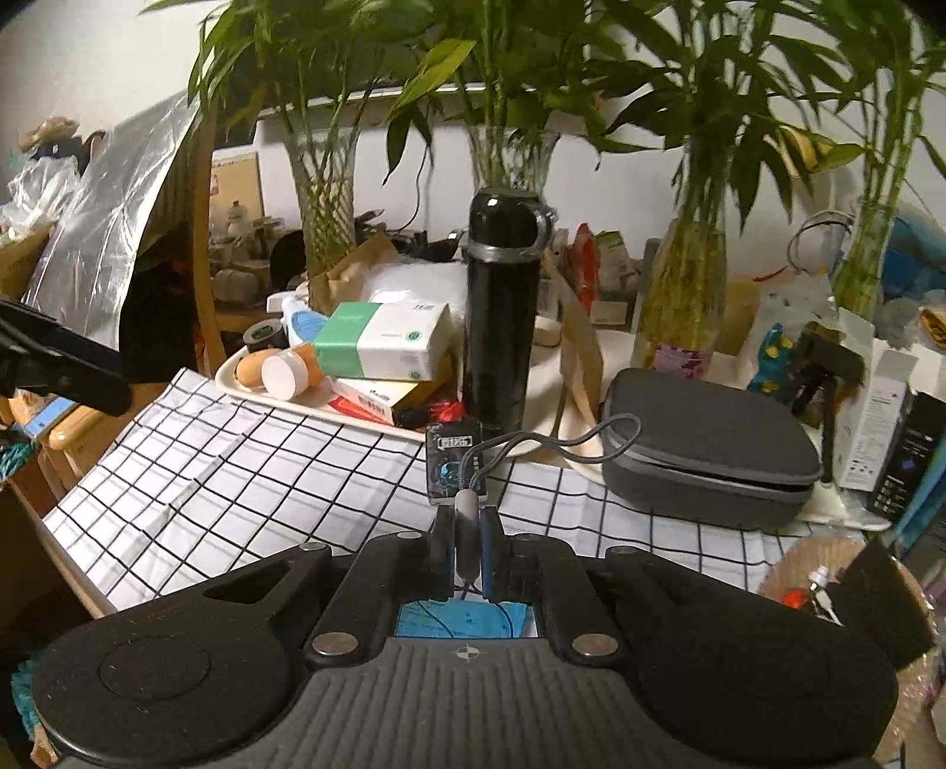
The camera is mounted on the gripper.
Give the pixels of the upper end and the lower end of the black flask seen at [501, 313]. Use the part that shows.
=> [511, 187] and [490, 439]
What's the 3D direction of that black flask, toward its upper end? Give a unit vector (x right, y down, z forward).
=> x=0.04, y=-0.81, z=-0.58
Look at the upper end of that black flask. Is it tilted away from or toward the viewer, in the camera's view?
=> Toward.
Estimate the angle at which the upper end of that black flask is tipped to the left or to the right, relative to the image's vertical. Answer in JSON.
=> {"direction": "right", "degrees": 5}
